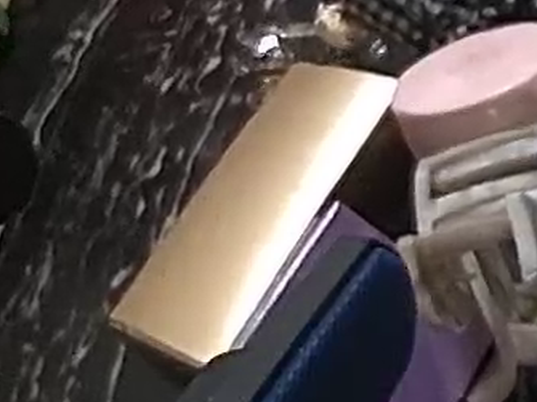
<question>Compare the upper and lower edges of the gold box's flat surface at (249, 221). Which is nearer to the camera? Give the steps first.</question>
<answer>Normal (right, down, forward): x=-0.46, y=-0.62, z=-0.63
Result: lower</answer>
